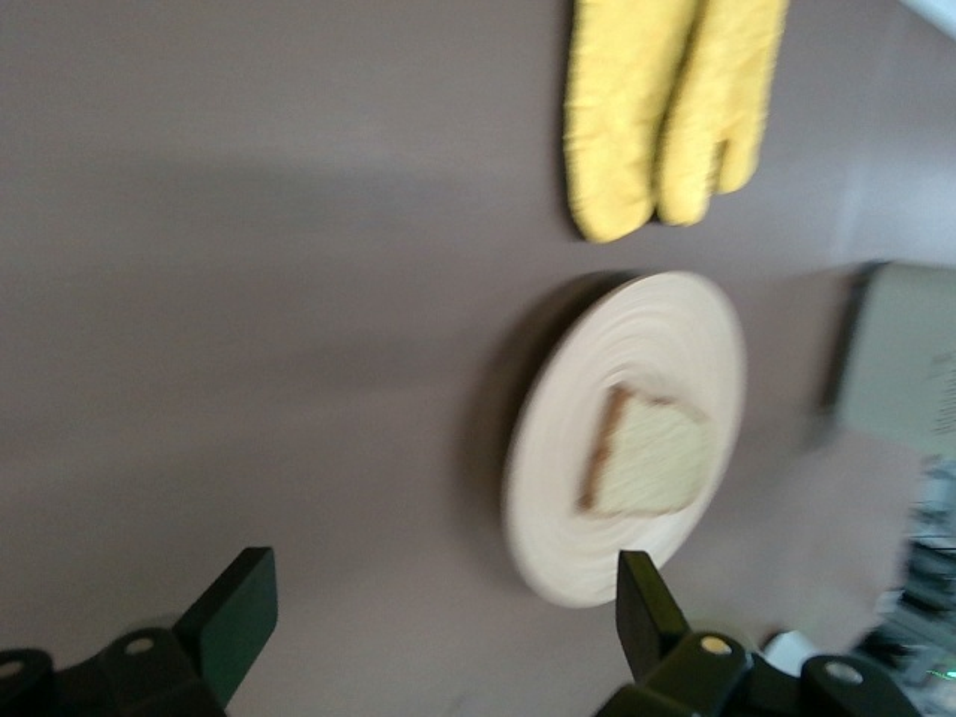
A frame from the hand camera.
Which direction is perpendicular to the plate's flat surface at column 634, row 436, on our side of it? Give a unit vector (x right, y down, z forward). [0.58, 0.24, -0.78]
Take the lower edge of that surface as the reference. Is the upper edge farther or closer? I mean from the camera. Closer.
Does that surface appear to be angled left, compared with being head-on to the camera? No.
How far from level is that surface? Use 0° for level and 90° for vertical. 1 degree.
